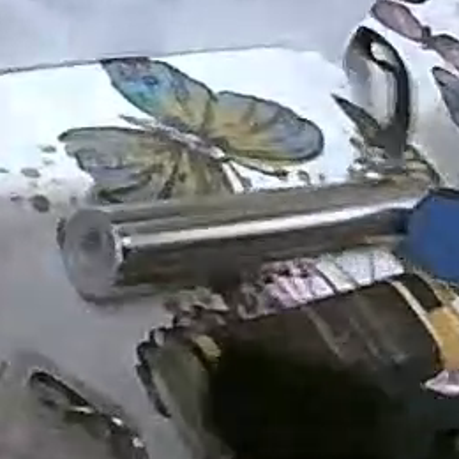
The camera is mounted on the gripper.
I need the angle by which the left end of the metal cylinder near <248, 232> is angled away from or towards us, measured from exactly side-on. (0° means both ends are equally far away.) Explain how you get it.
Ends: left <63, 266>; right <431, 197>
Axis, right to left (right, down, forward): [-0.75, 0.13, -0.65]
Result: towards by 43 deg

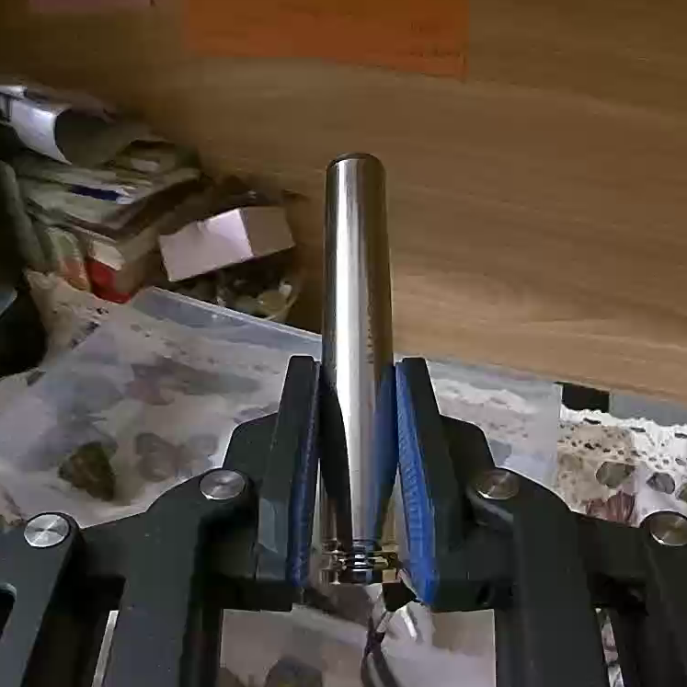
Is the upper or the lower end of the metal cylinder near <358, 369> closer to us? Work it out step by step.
Ends: lower <359, 582>; upper <356, 154>
Axis, upper to lower (right, down, forward): [-0.01, 0.89, -0.46]
Result: lower

